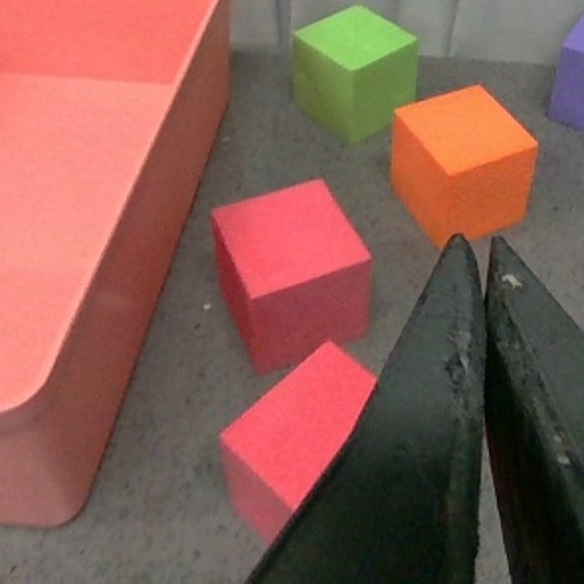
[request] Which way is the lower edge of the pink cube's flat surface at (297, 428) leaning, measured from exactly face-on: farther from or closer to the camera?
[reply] closer
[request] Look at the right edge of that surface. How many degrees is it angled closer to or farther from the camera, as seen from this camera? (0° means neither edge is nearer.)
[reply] 3 deg closer
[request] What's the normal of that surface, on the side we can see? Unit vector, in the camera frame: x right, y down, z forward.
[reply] [-0.04, -0.64, -0.77]
